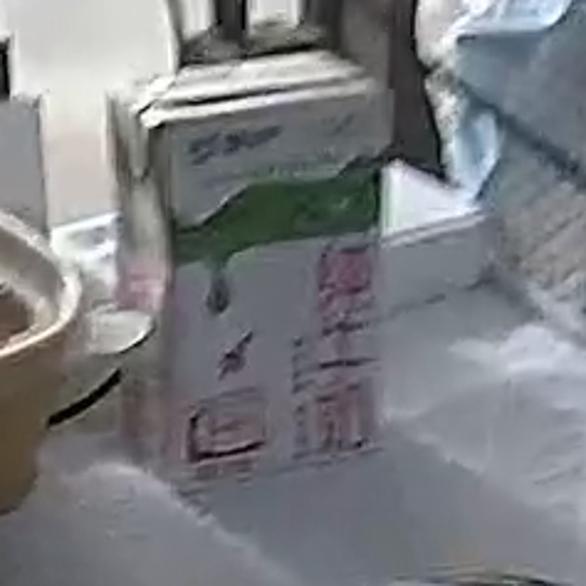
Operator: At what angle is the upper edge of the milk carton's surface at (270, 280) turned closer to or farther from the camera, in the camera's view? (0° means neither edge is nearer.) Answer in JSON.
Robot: {"direction": "closer", "degrees": 22}
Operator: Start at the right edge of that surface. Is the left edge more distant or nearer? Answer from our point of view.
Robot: Nearer.
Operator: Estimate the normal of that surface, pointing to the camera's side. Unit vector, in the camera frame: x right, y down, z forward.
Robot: [0.41, 0.35, -0.84]
